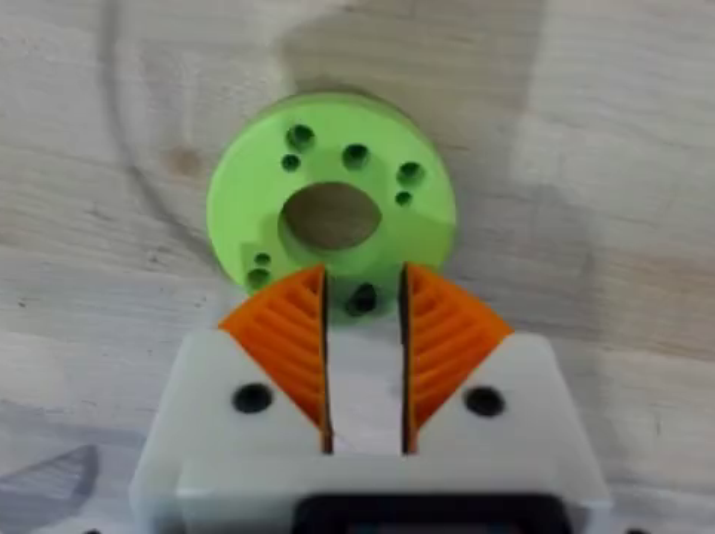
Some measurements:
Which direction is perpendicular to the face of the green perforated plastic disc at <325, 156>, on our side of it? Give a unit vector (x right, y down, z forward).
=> x=0.00, y=0.51, z=-0.86
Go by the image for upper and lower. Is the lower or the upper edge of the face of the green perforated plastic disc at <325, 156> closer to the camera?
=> The upper edge
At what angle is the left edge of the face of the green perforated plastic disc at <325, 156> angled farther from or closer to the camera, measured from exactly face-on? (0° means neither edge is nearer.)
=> 3 degrees farther from the camera
